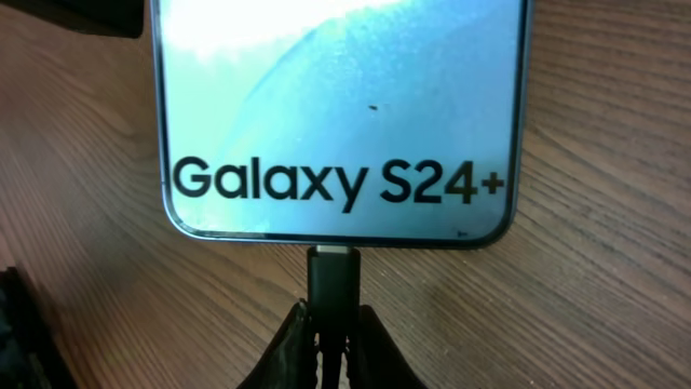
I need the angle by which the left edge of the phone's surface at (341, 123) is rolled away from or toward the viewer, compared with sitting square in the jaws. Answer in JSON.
{"direction": "away", "degrees": 5}
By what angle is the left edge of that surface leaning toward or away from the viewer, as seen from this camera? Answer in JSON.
{"direction": "away", "degrees": 5}
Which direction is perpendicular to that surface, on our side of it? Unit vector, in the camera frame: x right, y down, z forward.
[-0.08, 0.17, -0.98]
